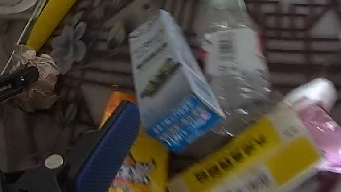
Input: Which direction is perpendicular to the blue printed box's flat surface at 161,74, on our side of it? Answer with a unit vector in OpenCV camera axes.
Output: x=-0.63, y=-0.53, z=-0.57
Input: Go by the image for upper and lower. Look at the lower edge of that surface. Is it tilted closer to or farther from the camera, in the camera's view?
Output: closer
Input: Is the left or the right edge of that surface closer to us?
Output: right
